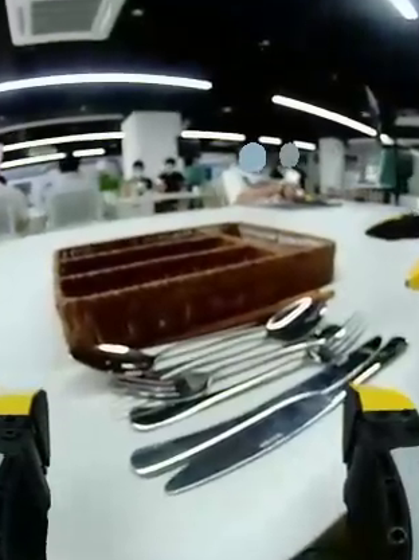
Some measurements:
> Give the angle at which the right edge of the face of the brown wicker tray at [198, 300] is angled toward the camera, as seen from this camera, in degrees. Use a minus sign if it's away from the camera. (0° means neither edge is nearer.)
-29
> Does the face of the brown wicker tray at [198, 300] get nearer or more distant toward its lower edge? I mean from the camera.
more distant
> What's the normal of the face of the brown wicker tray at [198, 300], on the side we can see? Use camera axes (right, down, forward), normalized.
[0.51, 0.16, -0.85]
